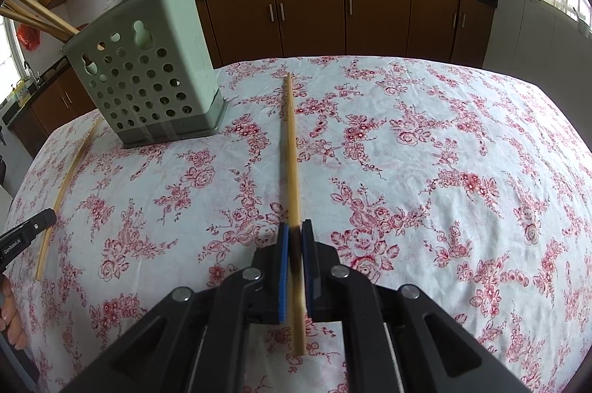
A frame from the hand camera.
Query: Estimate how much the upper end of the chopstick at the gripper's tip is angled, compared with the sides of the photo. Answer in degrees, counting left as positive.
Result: 2
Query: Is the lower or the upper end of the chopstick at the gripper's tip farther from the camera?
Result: Upper.
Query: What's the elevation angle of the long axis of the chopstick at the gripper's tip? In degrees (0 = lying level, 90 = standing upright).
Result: 1°.
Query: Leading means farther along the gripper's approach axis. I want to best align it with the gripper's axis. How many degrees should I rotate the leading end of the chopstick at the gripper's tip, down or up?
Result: Turn it 36° down.
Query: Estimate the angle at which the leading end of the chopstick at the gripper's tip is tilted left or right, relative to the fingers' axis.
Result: 3° left.
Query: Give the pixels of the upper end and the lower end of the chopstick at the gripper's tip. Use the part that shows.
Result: (289, 72) and (299, 355)
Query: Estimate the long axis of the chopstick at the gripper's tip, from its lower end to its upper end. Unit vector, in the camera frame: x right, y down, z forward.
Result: (-0.04, -0.84, 0.55)
